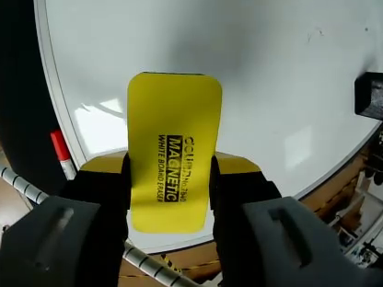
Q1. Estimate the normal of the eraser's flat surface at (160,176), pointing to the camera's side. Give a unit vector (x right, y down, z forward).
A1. x=0.10, y=0.40, z=-0.91

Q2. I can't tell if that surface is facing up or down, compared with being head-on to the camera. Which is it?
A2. Down.

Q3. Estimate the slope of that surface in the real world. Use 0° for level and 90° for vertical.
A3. 5 deg.

